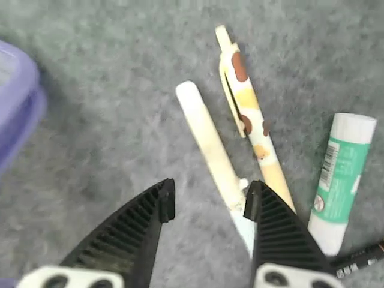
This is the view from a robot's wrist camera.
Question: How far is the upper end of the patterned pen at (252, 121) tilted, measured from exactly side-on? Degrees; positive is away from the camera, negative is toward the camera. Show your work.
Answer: Ends: upper (215, 28); lower (288, 213)
Axis, lower to upper (right, down, forward): x=-0.40, y=-0.89, z=-0.20
Result: -13

